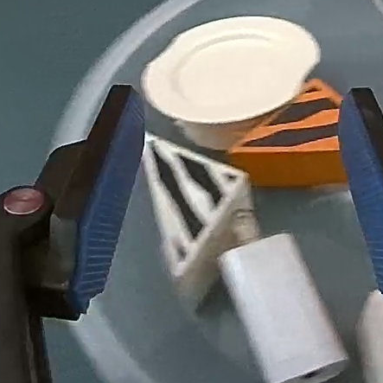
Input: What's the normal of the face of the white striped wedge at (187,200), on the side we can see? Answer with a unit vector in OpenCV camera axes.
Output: [-0.15, -0.51, -0.85]
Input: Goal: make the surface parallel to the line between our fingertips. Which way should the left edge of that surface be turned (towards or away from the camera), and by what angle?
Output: Turn it 6 degrees towards the camera.
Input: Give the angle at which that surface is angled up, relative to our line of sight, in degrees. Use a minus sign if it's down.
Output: 30
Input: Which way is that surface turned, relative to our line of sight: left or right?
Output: Left.
